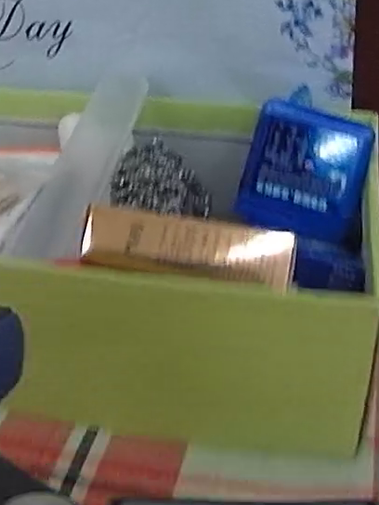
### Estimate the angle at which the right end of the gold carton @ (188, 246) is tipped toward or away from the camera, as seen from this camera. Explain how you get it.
Ends: right (293, 260); left (83, 231)
Axis, left to right (right, down, forward): x=0.99, y=0.13, z=-0.10
Result: 6° toward the camera

